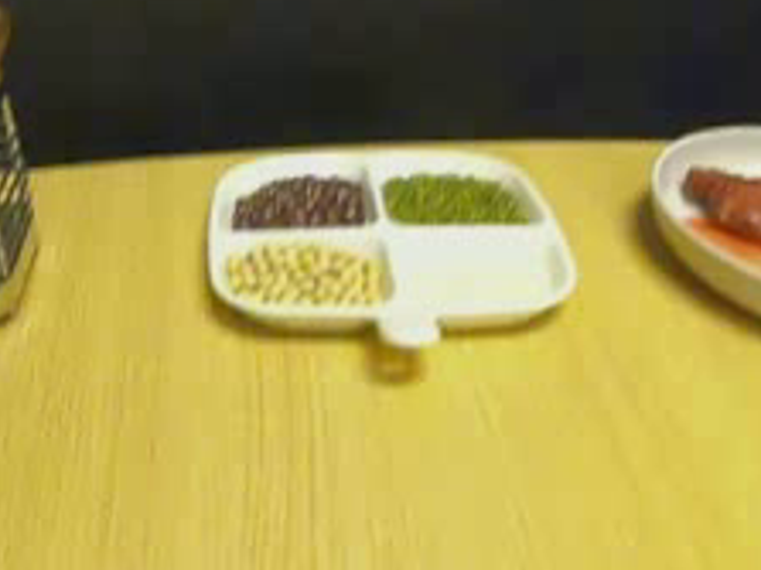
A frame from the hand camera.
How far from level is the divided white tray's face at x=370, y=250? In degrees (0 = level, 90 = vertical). 3°.
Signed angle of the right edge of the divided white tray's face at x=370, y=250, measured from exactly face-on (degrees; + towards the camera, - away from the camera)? 4
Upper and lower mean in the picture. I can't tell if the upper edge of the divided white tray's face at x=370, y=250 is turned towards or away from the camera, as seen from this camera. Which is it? Away.
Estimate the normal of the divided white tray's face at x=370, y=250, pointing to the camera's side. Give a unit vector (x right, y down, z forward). x=-0.02, y=-0.83, z=-0.55
